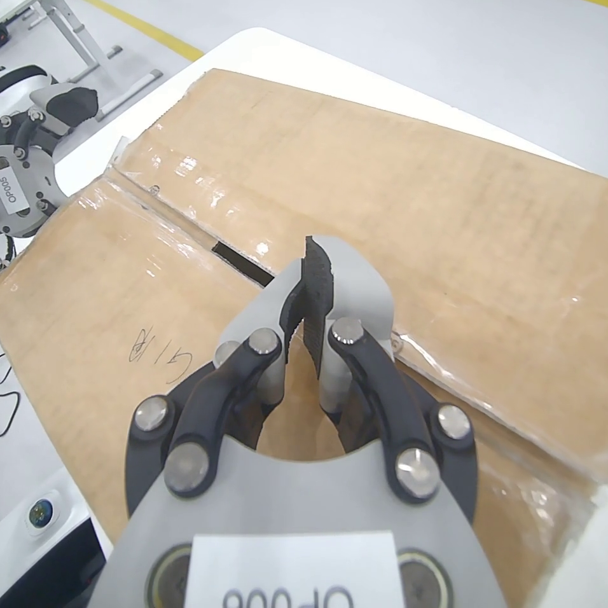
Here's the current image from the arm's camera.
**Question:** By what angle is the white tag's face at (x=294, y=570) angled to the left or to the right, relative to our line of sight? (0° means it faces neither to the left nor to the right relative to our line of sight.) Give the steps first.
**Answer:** Normal (right, down, forward): x=0.01, y=-0.65, z=-0.76
Result: left by 1°

